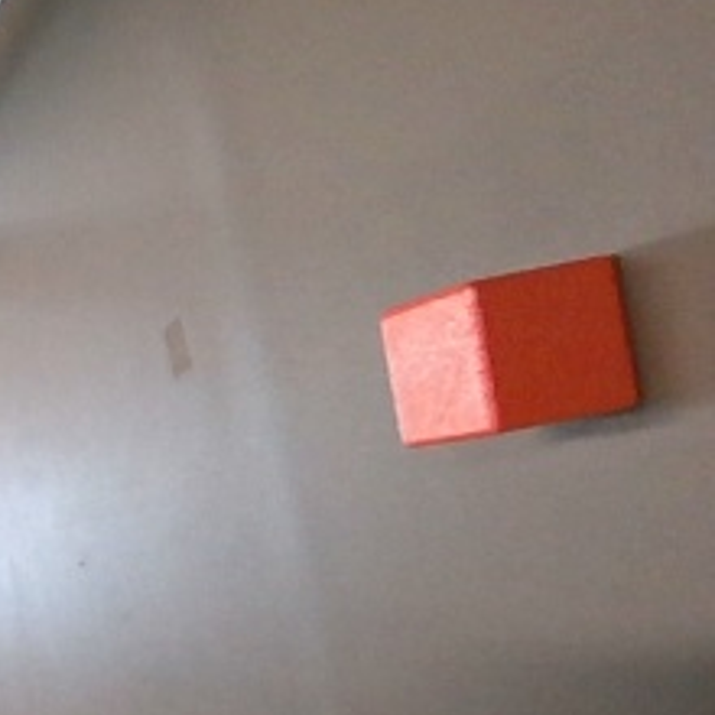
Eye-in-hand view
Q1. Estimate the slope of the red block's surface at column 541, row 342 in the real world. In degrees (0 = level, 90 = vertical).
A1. 88 degrees.

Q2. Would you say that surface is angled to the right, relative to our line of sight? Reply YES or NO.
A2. YES

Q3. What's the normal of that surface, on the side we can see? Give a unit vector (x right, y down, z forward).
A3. x=0.47, y=-0.14, z=-0.87

